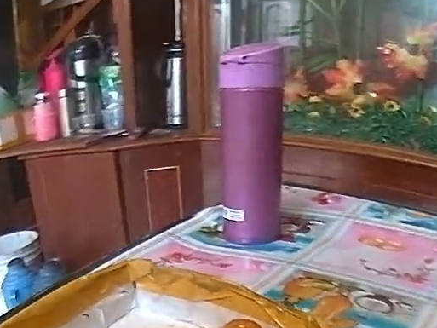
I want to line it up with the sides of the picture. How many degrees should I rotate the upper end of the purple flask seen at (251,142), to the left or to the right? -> Turn it 1 degree to the left
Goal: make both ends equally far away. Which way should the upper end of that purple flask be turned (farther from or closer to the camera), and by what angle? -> Turn it 8 degrees farther from the camera
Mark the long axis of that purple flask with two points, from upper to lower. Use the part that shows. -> (252,42) and (250,244)
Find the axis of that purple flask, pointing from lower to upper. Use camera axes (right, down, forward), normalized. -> x=-0.03, y=-0.99, z=-0.17
